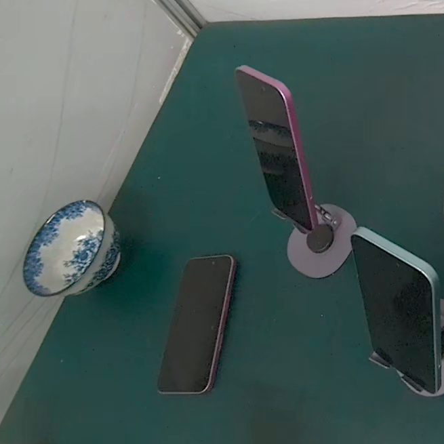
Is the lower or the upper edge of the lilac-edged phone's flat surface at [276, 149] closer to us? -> The upper edge.
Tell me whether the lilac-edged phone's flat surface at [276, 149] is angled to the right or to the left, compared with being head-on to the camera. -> To the left.
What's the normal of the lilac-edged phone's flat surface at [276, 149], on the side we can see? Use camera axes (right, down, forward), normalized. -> (-0.78, 0.54, -0.31)
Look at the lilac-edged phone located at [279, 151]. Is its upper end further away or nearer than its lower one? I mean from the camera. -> Nearer.
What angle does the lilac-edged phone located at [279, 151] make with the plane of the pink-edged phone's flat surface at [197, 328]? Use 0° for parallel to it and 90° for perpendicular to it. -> 62°.
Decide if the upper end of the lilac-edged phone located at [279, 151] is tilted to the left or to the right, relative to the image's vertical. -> To the left.
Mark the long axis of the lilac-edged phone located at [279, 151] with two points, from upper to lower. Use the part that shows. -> [254, 62] and [303, 233]
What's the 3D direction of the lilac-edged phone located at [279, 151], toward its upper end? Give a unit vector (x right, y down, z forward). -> (-0.32, -0.78, -0.54)
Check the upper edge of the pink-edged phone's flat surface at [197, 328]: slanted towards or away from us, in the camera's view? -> Away from us.
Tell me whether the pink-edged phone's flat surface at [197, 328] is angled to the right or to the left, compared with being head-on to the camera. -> To the left.
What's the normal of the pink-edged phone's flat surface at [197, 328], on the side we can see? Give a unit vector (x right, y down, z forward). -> (-0.62, -0.42, -0.66)
